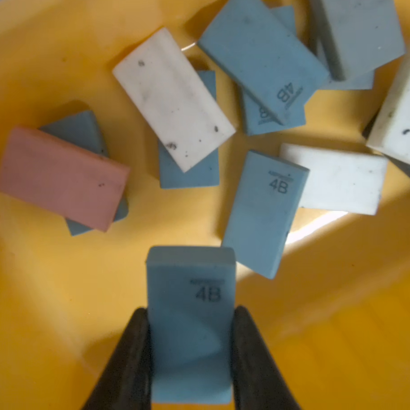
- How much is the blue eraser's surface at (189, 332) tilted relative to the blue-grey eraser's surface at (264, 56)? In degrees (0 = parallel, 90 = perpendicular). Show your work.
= Normal (right, down, forward): x=0.10, y=0.25, z=-0.96
Other normal: x=0.13, y=0.29, z=-0.95
Result: 4°.
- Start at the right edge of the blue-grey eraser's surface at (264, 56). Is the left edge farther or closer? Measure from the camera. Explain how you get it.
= Normal (right, down, forward): x=0.13, y=0.29, z=-0.95
Result: Closer.
